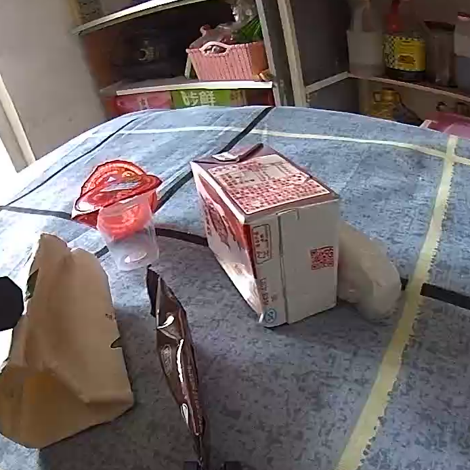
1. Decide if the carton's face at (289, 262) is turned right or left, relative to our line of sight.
Right
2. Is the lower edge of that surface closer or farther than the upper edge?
Farther
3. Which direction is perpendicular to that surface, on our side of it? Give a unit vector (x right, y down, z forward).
[0.30, 0.44, -0.85]
